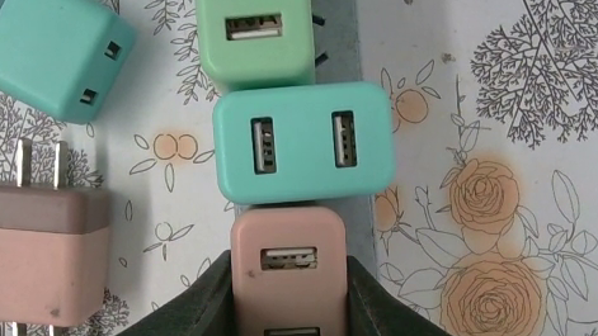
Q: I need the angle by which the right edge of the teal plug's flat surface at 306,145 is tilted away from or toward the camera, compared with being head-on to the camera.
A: 2° away from the camera
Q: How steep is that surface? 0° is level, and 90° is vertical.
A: 2°
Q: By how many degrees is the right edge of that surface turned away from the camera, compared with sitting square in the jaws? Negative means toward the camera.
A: 1
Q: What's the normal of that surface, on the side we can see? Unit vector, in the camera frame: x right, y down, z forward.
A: (0.02, 0.02, -1.00)
